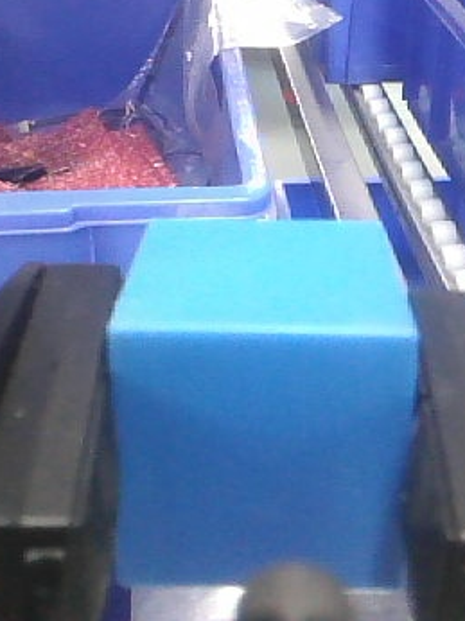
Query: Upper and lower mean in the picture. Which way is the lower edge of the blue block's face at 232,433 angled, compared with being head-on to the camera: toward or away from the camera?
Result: away
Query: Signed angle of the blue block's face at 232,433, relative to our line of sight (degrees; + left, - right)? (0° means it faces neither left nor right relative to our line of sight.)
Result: 4
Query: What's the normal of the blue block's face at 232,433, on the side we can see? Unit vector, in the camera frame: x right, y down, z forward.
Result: [-0.05, 0.60, -0.80]
